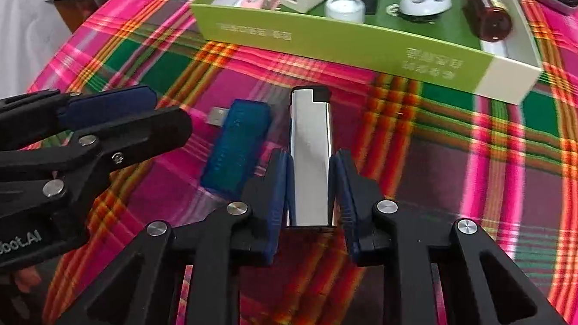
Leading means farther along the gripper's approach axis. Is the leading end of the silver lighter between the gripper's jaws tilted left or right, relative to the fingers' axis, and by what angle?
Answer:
1 degree left
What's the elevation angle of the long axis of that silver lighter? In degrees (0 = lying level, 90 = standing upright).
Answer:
0 degrees
